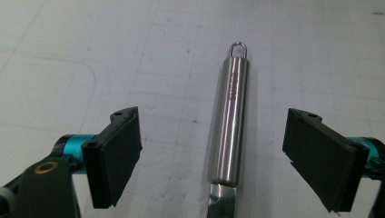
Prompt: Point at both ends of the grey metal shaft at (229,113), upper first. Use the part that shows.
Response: (237,42) and (222,185)

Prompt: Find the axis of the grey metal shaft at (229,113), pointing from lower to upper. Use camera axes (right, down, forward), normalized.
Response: x=0.17, y=-0.91, z=0.38

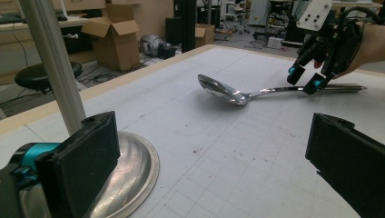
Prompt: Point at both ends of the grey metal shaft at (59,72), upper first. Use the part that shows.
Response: (34,0) and (80,131)

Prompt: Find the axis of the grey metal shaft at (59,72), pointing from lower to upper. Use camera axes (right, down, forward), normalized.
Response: x=-0.01, y=-0.88, z=-0.48

